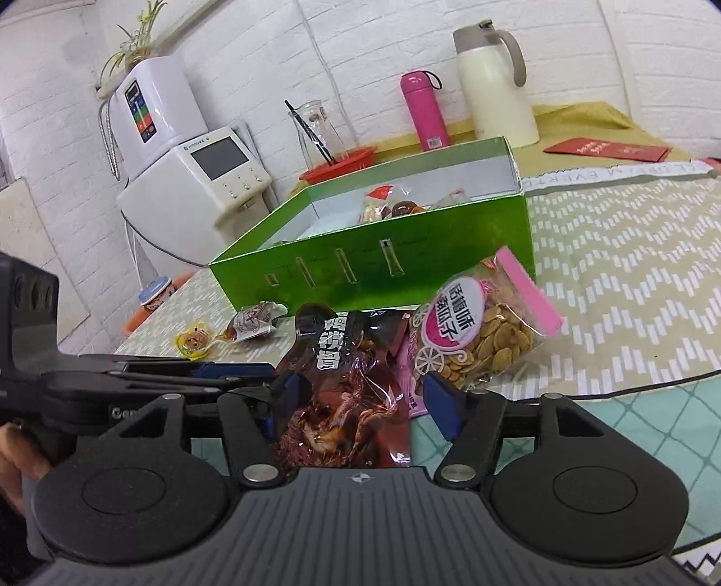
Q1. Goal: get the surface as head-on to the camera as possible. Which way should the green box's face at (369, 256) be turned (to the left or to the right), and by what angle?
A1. Turn it 21 degrees right

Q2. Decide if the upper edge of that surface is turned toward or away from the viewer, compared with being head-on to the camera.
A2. Toward

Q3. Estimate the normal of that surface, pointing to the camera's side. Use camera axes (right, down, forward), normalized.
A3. (-0.33, 0.59, -0.74)

